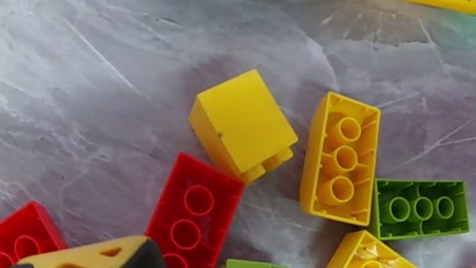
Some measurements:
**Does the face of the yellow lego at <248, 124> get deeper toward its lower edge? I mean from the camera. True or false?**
false

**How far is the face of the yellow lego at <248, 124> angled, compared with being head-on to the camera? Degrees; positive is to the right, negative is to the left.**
16

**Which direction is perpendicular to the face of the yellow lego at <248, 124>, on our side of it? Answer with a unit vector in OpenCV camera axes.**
(0.24, -0.28, -0.93)

